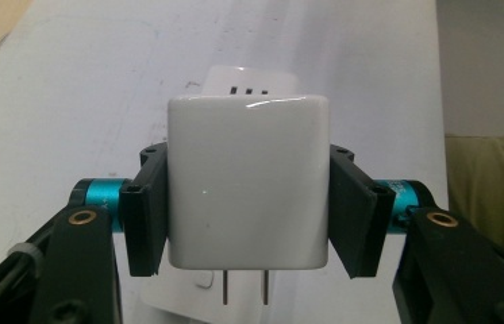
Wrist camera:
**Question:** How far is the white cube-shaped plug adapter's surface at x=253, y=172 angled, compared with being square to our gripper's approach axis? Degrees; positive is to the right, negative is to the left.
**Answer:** -2

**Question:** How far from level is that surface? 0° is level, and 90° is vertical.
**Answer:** 25°

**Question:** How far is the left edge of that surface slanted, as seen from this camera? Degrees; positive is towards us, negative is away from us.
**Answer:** 5

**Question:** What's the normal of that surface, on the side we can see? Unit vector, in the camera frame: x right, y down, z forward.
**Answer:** (0.08, 0.01, -1.00)

